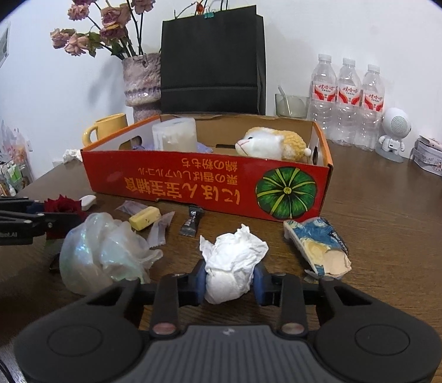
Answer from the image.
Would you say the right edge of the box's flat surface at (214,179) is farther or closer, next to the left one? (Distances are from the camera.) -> closer
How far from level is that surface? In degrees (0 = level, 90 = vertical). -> 88 degrees
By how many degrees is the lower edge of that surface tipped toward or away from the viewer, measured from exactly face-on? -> 30 degrees away from the viewer
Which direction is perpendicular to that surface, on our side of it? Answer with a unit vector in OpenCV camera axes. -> (-0.32, 0.51, -0.80)
